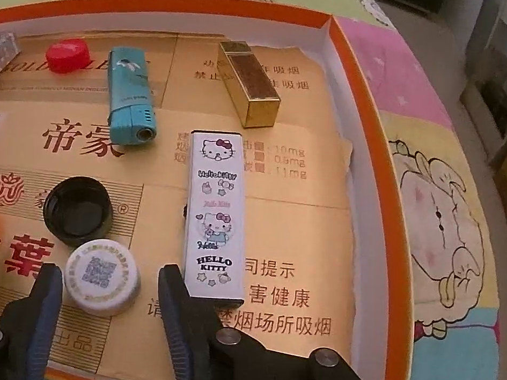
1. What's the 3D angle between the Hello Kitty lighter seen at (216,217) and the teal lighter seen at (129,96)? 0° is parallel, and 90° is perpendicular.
14°
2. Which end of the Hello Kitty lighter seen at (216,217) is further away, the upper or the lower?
upper
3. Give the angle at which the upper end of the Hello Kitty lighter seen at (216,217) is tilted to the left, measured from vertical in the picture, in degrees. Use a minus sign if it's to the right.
-2
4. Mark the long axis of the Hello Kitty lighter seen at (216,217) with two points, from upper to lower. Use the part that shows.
(217,130) and (210,304)
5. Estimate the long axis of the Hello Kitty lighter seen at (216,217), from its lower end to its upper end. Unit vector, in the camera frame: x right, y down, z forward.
[-0.04, -0.87, 0.49]
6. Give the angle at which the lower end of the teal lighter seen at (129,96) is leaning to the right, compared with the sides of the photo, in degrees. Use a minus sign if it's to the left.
6
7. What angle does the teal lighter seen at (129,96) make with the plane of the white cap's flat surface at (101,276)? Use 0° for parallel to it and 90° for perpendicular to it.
7°
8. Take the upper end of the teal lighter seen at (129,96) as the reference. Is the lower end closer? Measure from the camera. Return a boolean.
true
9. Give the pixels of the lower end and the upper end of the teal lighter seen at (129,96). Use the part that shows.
(134,146) and (124,46)
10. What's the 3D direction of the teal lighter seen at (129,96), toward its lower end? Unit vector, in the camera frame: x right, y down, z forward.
[0.26, 0.81, -0.53]
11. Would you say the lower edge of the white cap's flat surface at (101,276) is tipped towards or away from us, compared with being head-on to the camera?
towards
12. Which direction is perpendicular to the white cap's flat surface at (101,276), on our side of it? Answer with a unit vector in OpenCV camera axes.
[0.21, -0.48, -0.85]
